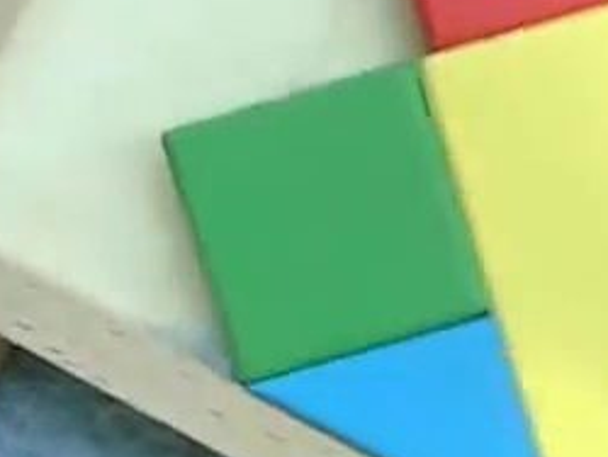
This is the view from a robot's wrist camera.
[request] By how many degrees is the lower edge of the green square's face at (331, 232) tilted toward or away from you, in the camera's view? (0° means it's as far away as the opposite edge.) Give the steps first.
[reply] Normal (right, down, forward): [-0.17, -0.05, -0.98]
Result: toward by 3°
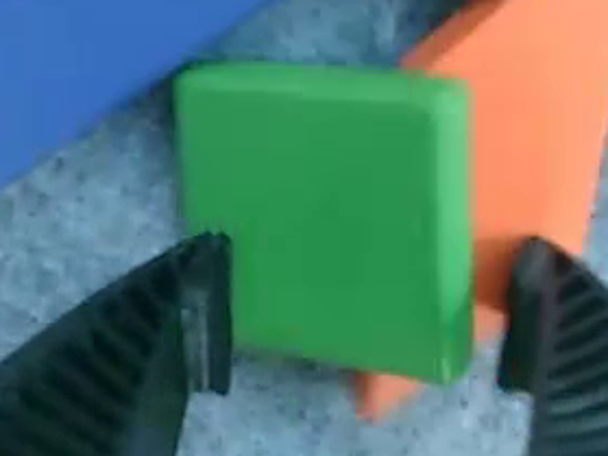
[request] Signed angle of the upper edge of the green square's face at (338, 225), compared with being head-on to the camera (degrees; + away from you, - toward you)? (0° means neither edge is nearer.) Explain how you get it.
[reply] Normal (right, down, forward): [-0.45, 0.43, -0.78]
Result: -28
